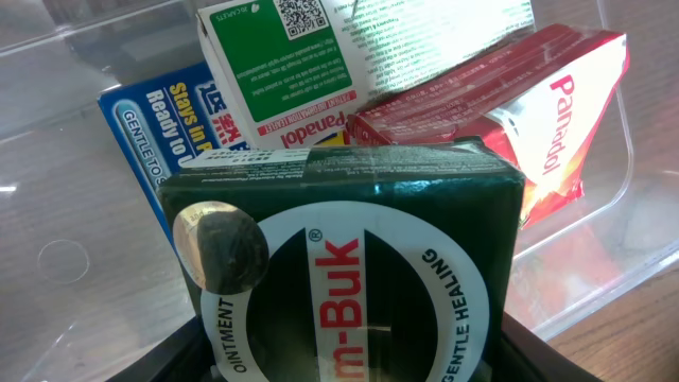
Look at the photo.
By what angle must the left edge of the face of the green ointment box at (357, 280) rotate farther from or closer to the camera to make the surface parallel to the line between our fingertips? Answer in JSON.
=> {"turn": "none", "degrees": 0}
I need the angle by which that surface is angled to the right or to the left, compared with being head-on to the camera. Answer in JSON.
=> {"direction": "right", "degrees": 3}
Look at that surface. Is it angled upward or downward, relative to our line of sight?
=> Down.
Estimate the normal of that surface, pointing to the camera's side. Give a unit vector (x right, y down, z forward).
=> (0.00, 0.35, -0.94)
